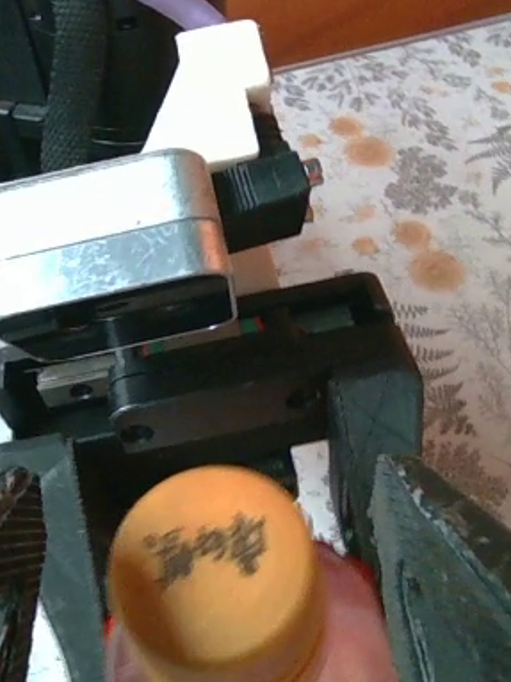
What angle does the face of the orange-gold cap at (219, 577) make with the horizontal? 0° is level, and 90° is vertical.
4°
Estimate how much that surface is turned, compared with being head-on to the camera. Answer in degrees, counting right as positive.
-6
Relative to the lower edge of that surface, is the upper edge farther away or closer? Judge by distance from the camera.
farther away
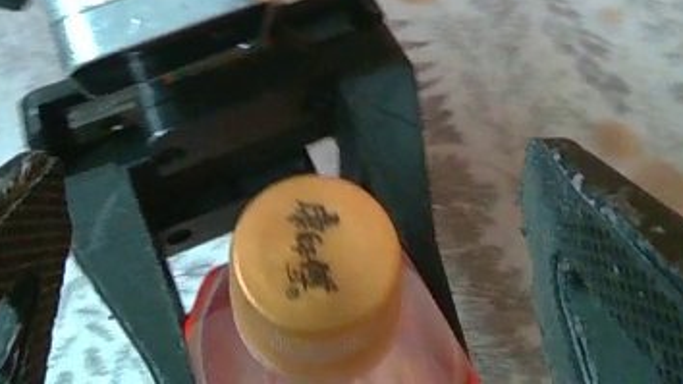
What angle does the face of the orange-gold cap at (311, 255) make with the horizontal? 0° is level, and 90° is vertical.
2°
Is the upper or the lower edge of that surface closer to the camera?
the lower edge
